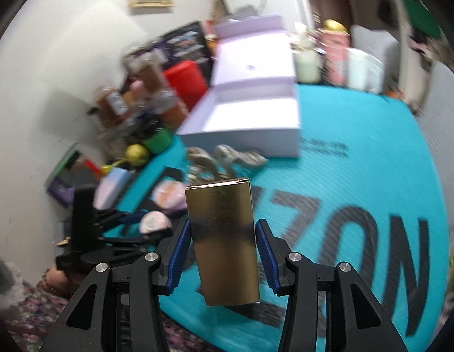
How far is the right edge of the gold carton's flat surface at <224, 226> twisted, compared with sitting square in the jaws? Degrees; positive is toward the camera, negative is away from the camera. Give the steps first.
Normal (right, down, forward): (-0.05, -0.12, -0.99)
Line between the fingertips: (1.00, 0.00, 0.02)
Result: 4
